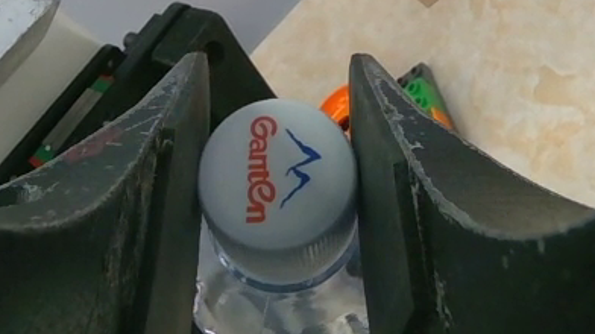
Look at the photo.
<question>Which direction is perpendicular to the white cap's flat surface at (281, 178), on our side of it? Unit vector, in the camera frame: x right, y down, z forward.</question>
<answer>[0.03, -0.36, -0.93]</answer>
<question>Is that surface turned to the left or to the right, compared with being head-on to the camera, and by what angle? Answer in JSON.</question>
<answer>{"direction": "none", "degrees": 0}</answer>
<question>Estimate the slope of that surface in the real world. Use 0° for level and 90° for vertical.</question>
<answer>45 deg</answer>
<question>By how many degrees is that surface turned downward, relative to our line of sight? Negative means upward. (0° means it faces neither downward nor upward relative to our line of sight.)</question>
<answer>-20</answer>
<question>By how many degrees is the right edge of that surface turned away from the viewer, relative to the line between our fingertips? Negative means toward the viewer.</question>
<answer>1</answer>
